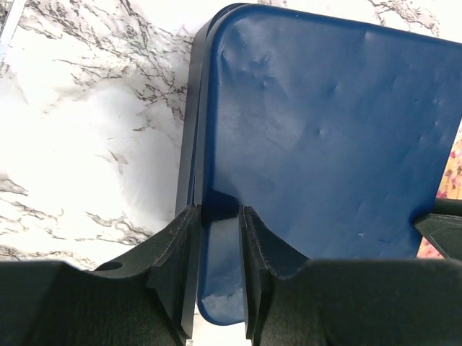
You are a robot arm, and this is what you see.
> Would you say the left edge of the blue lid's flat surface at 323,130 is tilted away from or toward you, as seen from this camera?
toward
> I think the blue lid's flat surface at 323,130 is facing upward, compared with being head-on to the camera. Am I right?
no
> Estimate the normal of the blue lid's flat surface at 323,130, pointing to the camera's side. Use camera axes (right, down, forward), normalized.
(0.34, 0.29, -0.89)
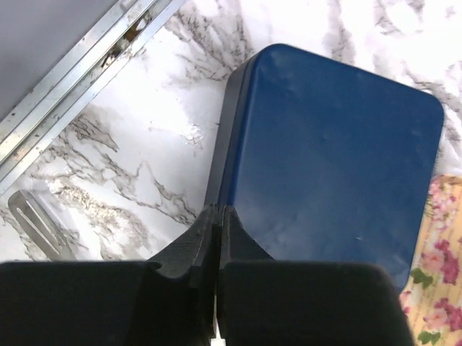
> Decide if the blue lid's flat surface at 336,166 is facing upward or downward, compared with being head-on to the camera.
down
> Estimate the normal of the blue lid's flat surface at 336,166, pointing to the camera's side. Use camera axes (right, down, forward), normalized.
(0.28, 0.13, -0.95)
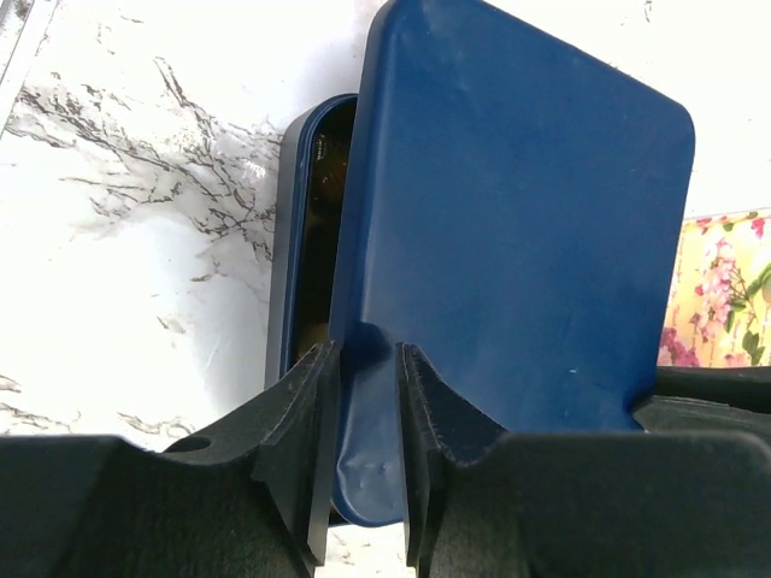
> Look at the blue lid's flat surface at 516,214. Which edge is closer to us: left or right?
left
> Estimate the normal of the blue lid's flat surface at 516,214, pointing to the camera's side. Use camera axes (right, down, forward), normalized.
(0.43, 0.14, -0.89)
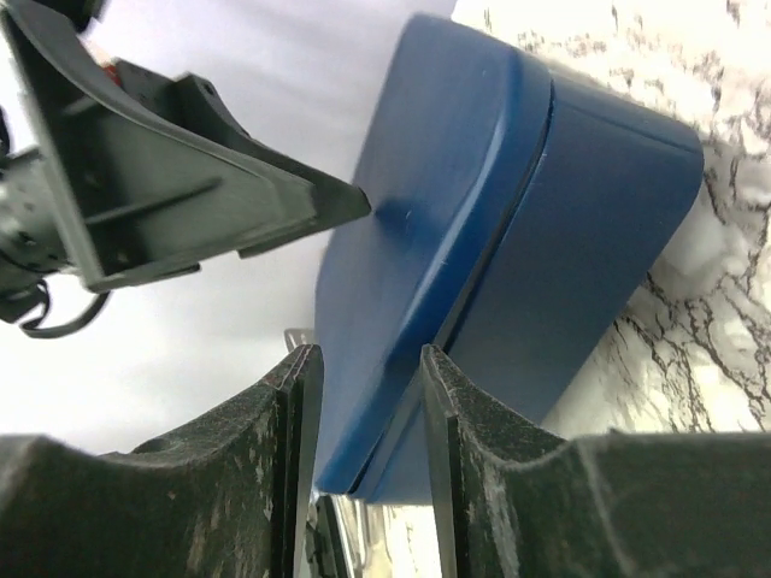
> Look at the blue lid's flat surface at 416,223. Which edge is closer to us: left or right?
right
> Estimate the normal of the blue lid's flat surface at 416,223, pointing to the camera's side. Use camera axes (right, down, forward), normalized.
(-0.92, -0.25, -0.31)
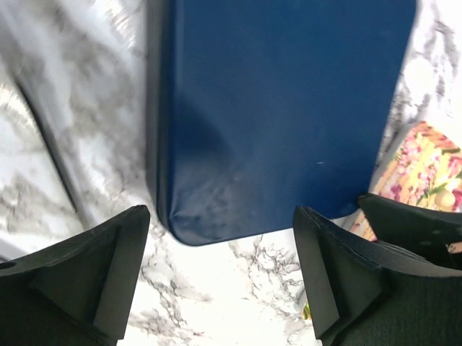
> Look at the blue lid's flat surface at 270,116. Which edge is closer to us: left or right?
left
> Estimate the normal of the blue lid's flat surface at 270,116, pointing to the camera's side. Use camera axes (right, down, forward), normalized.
(0.43, 0.36, -0.83)
